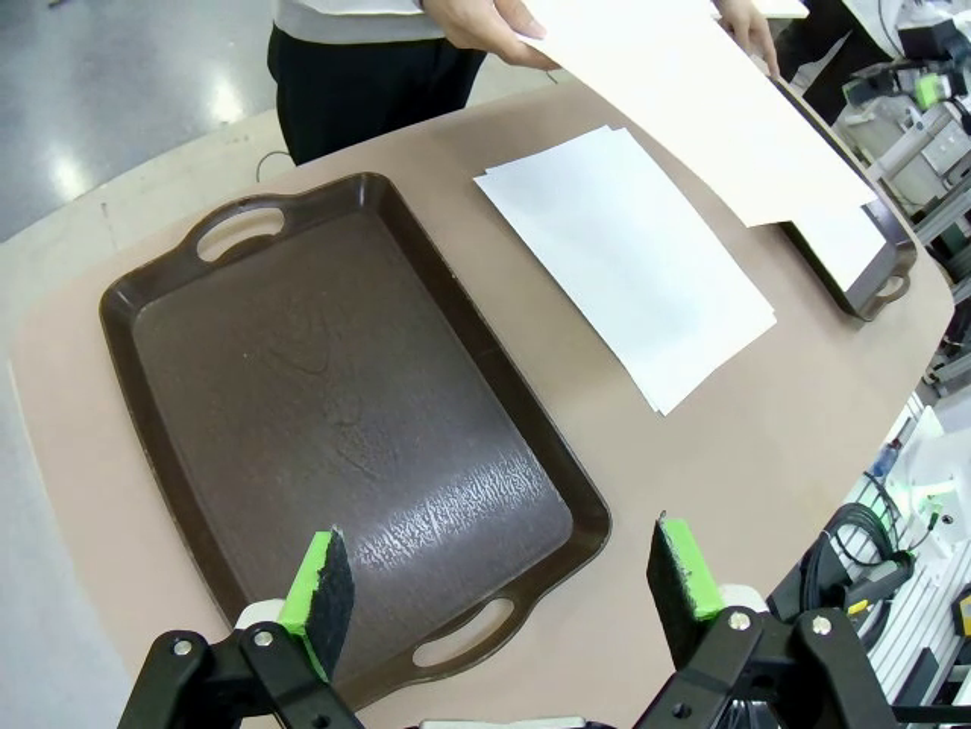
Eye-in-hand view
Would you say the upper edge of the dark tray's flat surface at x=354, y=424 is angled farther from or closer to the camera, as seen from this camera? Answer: farther
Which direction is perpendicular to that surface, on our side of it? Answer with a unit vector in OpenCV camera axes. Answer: [0.20, -0.37, -0.91]
